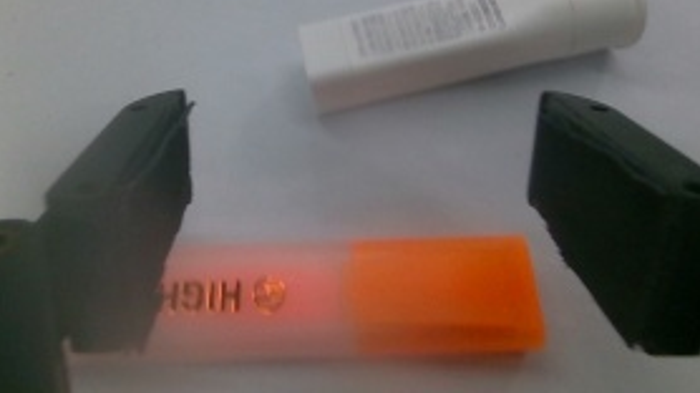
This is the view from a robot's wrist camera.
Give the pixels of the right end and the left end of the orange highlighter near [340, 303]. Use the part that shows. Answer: [537, 293] and [146, 312]
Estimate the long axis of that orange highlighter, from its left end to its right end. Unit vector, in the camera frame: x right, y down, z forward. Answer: (1.00, -0.07, -0.05)
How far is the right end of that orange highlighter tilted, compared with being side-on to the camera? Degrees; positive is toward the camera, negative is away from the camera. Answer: 5
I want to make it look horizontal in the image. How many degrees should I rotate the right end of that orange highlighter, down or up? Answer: Turn it down by 3 degrees
